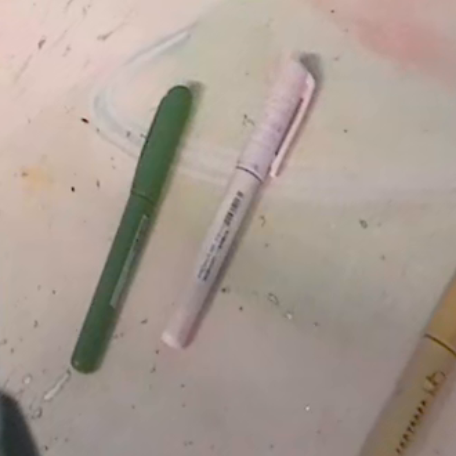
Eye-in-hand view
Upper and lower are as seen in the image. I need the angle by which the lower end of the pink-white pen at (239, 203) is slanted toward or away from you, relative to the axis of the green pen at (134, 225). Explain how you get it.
Ends: lower (171, 348); upper (306, 62)
Axis, upper to lower (right, down, forward): [-0.46, 0.86, -0.21]
Other ends: lower (83, 373); upper (182, 85)
Other axis, upper to lower: [-0.33, 0.89, -0.31]
Result: 6° away.
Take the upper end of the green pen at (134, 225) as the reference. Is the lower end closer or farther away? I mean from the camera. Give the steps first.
Ends: lower (83, 373); upper (182, 85)
Axis, upper to lower (right, down, forward): [-0.33, 0.89, -0.31]
Result: Closer.
